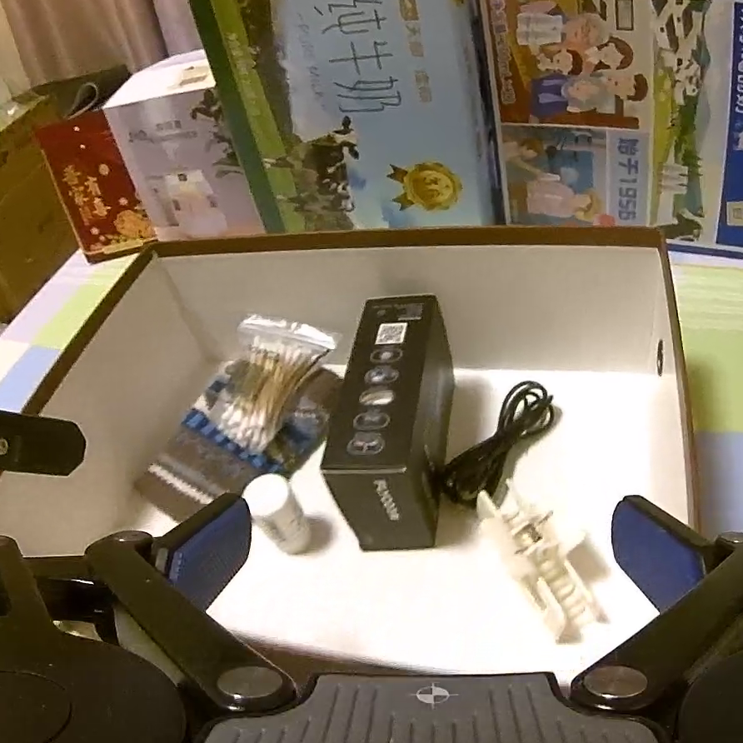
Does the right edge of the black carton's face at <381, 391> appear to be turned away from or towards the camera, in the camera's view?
towards
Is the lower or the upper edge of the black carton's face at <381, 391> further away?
upper
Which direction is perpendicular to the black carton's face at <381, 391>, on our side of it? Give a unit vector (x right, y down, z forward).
(-0.24, -0.68, -0.69)
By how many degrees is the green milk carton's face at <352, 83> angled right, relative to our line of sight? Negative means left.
-19
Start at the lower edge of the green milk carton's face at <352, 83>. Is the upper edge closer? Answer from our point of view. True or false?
true
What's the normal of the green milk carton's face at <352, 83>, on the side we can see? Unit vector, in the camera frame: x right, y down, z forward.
(-0.27, 0.74, -0.62)
